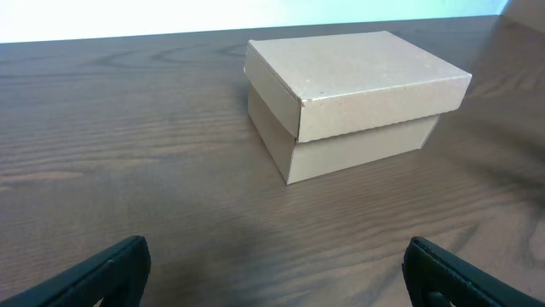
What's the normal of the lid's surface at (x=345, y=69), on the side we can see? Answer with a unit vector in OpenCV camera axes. (0.07, -0.73, -0.68)
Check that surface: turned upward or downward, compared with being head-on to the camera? Upward.
